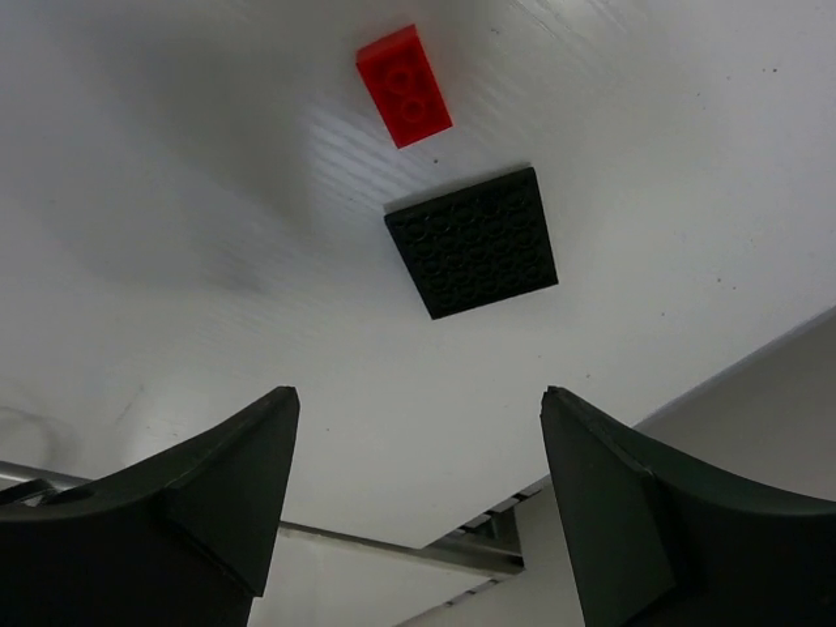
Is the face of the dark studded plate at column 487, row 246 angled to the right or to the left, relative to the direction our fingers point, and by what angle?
4 degrees to the right.
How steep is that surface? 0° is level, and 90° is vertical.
1 degree.
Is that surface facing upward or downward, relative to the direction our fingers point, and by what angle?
4 degrees upward.
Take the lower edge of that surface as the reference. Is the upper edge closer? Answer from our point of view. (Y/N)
Y
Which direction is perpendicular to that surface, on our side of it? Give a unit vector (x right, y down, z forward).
[0.06, 0.69, -0.72]
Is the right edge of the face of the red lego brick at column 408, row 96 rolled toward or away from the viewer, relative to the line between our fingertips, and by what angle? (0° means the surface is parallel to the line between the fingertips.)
4 degrees away from the viewer.
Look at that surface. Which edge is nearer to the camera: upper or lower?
The upper edge.
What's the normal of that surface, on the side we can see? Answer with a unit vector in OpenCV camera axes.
[0.07, 0.66, -0.75]
